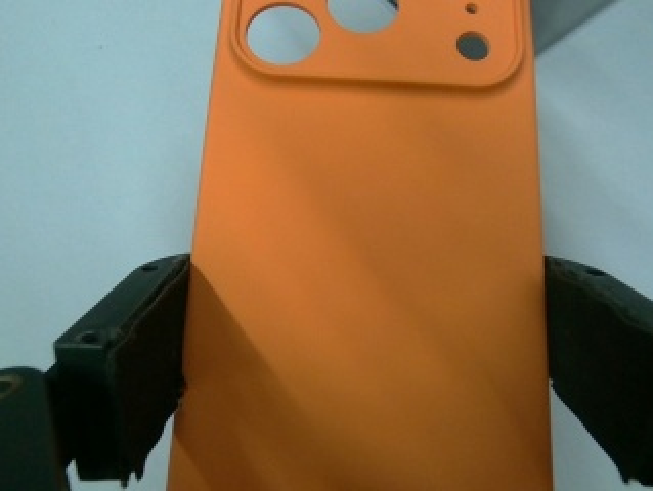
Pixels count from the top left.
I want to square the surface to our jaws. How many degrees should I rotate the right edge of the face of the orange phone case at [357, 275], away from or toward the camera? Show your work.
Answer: Normal (right, down, forward): x=0.00, y=-0.17, z=-0.98
Line between the fingertips: x=1.00, y=0.01, z=0.02
Result: Turn it 1° away from the camera.
